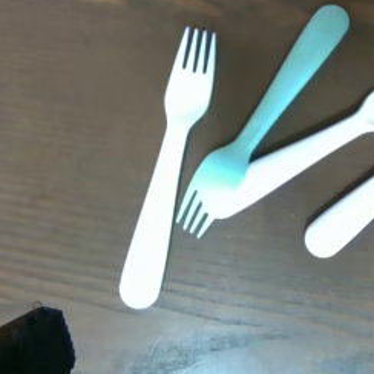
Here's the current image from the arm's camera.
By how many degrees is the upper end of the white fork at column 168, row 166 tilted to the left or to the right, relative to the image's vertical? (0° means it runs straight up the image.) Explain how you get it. Ends: upper column 202, row 30; lower column 133, row 308
Result: to the right by 14°
